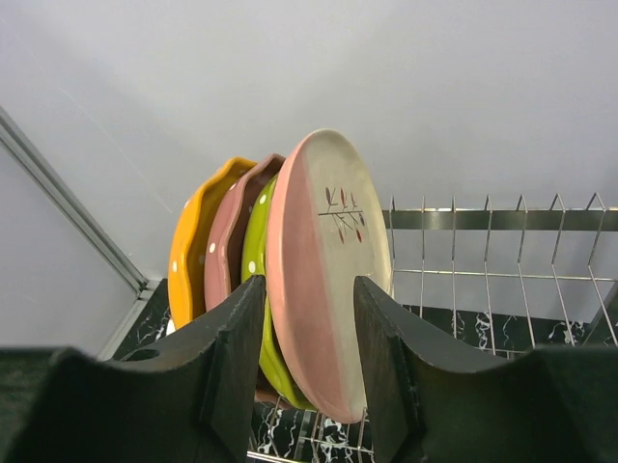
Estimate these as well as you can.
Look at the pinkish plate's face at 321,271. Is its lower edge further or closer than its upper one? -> closer
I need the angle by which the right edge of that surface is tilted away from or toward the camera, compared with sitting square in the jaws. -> 63° away from the camera
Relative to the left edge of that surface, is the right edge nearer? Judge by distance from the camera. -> no
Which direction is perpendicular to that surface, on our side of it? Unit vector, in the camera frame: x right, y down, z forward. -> x=0.88, y=-0.14, z=-0.45
